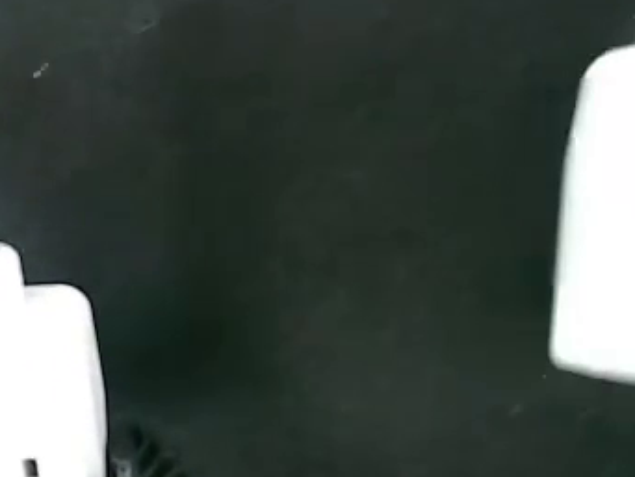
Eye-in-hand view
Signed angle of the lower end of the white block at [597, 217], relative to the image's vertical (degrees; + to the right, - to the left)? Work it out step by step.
Ends: lower [588, 380]; upper [606, 48]
Result: -3
